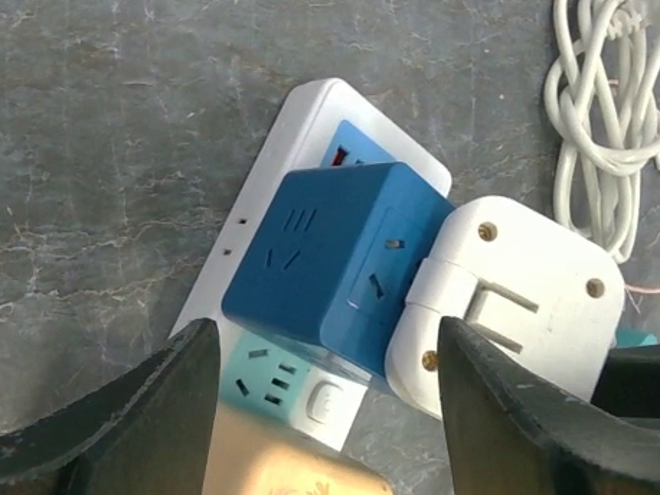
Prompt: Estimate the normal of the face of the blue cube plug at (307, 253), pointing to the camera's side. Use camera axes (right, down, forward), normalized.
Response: x=-0.65, y=-0.50, z=-0.57

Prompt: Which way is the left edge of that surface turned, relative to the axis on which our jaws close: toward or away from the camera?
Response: Away.

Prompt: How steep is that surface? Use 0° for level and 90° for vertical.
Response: 87°.

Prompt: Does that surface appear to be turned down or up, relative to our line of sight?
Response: Up.

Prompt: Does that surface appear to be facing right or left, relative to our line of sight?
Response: Left.

